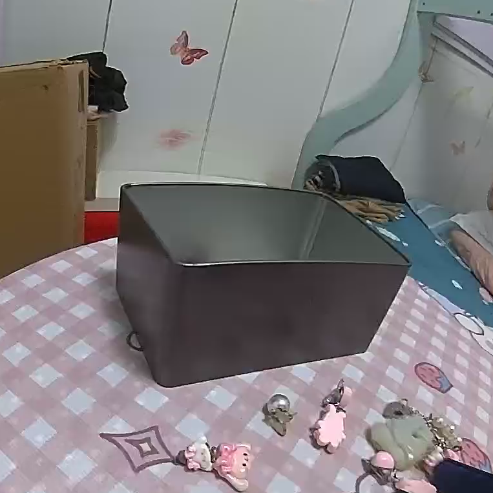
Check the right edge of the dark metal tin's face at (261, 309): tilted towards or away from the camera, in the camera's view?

away

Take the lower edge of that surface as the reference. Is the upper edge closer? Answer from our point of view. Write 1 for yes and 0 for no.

1

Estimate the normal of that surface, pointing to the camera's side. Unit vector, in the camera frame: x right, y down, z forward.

(0.45, 0.49, -0.75)

